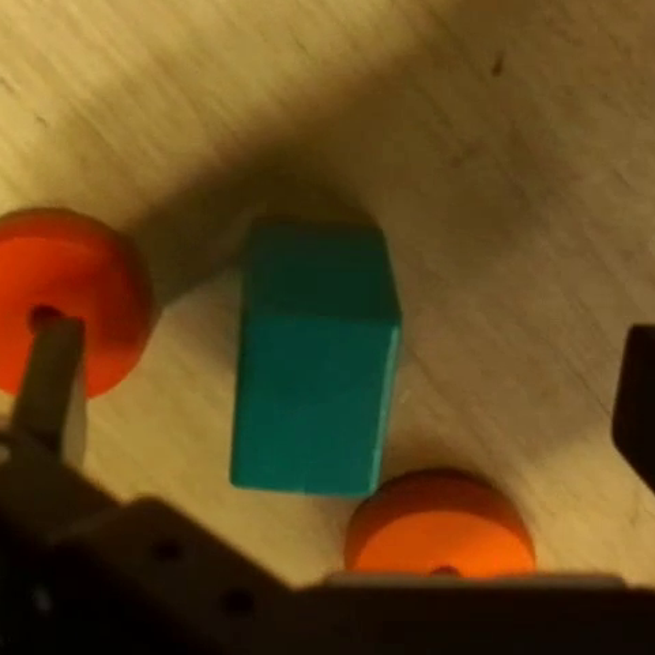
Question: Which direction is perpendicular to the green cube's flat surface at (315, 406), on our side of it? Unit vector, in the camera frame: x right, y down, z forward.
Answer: x=0.05, y=0.53, z=-0.85

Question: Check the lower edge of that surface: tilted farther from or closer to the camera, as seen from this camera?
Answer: Farther

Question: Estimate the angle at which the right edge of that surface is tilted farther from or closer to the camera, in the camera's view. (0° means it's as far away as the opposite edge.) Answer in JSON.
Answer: {"direction": "farther", "degrees": 3}

